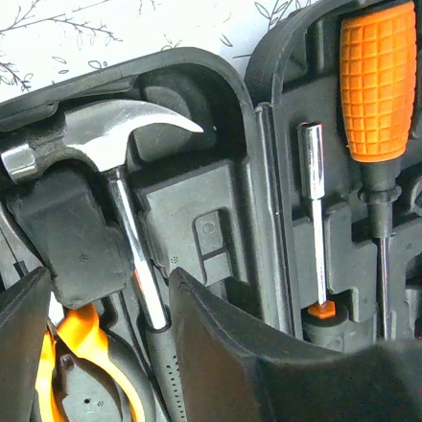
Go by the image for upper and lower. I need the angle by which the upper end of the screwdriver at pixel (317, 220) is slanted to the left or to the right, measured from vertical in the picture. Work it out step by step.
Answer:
Ends: upper (309, 121); lower (323, 319)
Result: left by 4 deg
